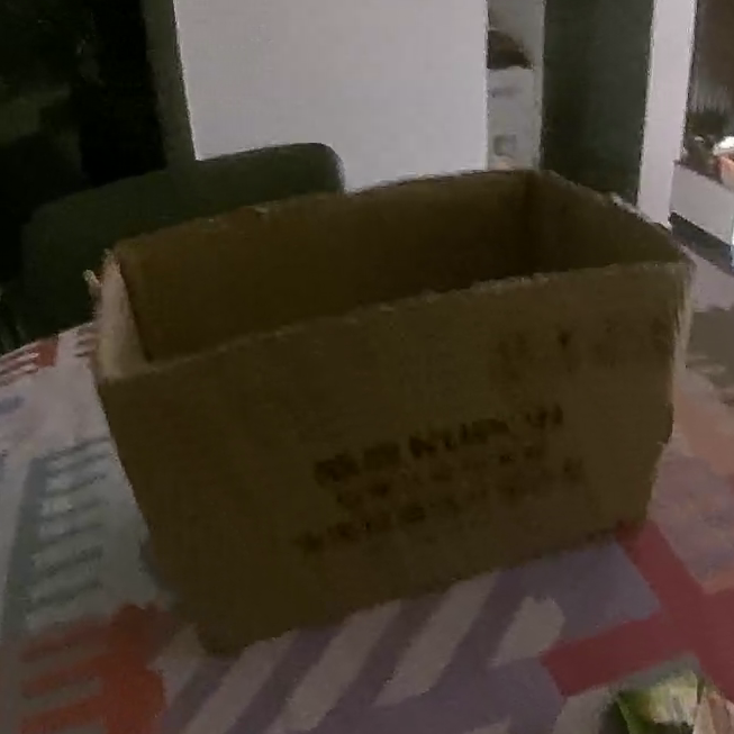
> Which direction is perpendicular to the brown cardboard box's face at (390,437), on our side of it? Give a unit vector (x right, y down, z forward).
[0.25, 0.49, -0.83]
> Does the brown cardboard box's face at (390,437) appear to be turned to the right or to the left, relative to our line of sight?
right
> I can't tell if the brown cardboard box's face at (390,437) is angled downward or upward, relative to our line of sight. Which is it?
down
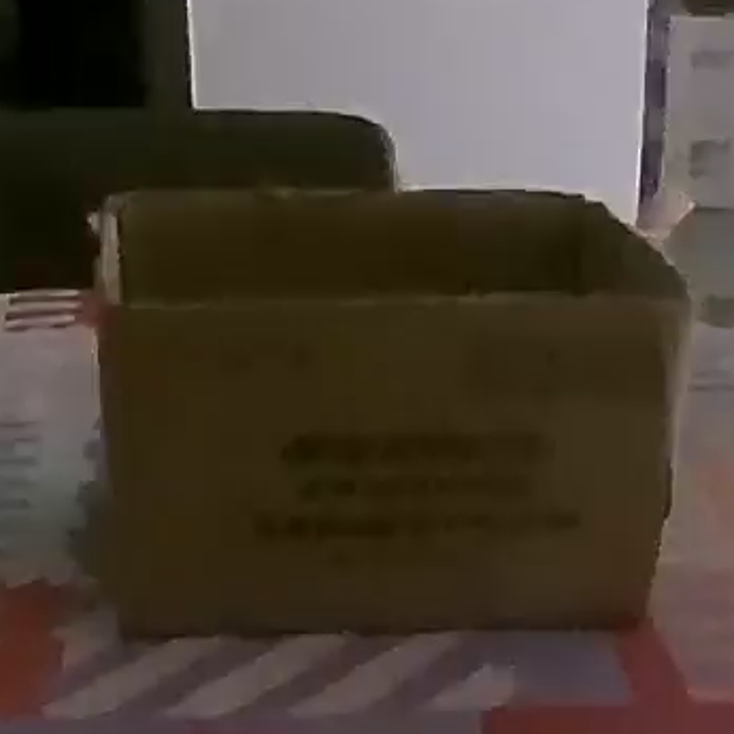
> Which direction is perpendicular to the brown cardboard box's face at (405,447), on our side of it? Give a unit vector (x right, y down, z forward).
[0.12, 0.41, -0.90]
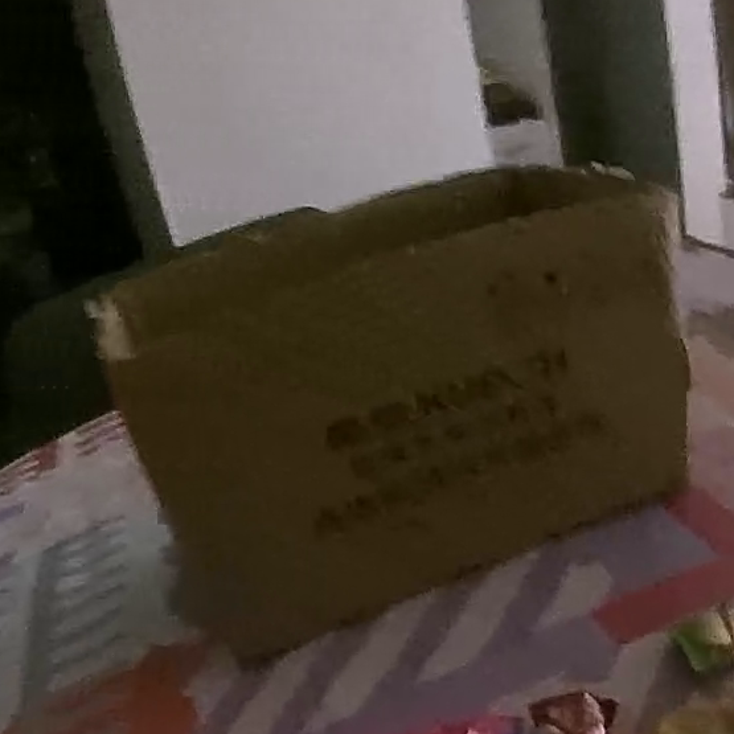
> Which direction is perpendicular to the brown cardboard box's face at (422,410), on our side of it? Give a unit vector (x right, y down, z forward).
[0.27, 0.30, -0.91]
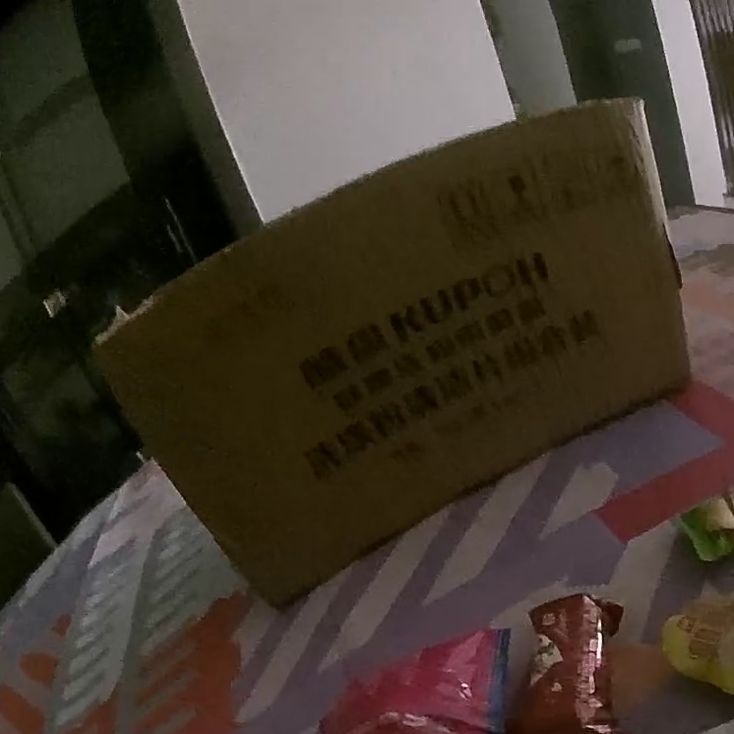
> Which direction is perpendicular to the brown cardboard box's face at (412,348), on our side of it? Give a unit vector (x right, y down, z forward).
[0.16, 0.27, -0.95]
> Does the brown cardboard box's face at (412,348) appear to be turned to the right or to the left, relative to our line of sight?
right
